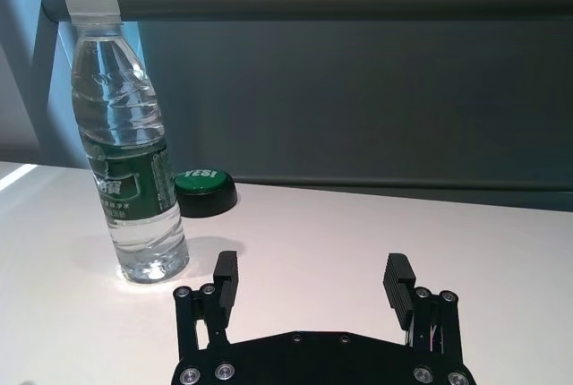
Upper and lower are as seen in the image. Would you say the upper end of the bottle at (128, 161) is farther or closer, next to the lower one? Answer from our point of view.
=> closer
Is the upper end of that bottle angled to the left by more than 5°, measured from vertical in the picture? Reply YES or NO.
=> YES
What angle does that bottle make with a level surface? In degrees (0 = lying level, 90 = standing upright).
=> 87°
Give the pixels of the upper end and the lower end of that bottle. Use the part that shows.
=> (94, 21) and (158, 280)
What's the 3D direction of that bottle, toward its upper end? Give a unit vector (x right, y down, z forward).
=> (-0.03, -0.92, -0.40)
